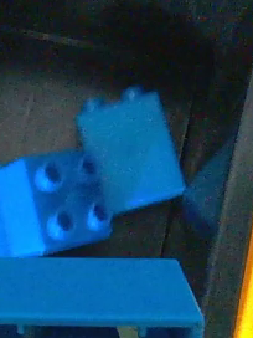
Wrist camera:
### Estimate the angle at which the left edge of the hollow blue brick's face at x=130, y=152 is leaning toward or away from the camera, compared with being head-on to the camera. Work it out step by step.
Normal (right, down, forward): (0.09, -0.14, -0.99)
Result: 6 degrees toward

